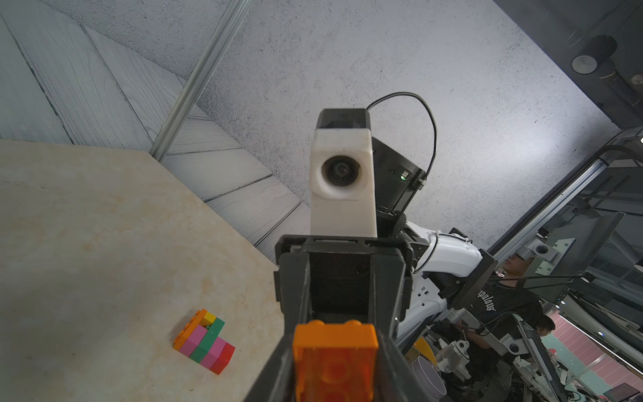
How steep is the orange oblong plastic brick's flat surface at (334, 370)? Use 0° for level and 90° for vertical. 85 degrees
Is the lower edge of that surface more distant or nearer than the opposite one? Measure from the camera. More distant
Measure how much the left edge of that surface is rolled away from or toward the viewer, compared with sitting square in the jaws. Toward by 1 degree
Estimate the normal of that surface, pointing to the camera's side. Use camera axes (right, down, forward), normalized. x=-0.02, y=0.12, z=-0.99
